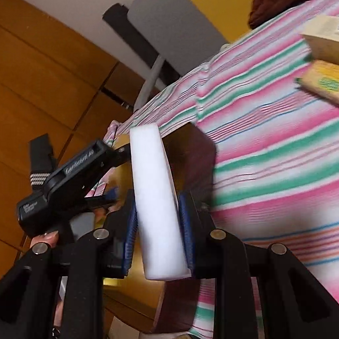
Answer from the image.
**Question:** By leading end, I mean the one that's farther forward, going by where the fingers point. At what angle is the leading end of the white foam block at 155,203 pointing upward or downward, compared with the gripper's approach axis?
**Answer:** Up by 34 degrees

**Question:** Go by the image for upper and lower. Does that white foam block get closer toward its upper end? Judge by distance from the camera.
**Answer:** No

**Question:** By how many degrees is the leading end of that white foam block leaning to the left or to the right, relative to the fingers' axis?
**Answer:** Left by 9 degrees

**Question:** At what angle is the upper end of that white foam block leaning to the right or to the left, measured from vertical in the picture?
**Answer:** Left by 8 degrees

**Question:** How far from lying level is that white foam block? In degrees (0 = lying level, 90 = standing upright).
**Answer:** 13 degrees

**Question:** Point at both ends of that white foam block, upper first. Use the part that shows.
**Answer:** 144,124 and 167,280

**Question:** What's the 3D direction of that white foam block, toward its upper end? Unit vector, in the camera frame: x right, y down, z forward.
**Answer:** [-0.17, -0.83, 0.53]

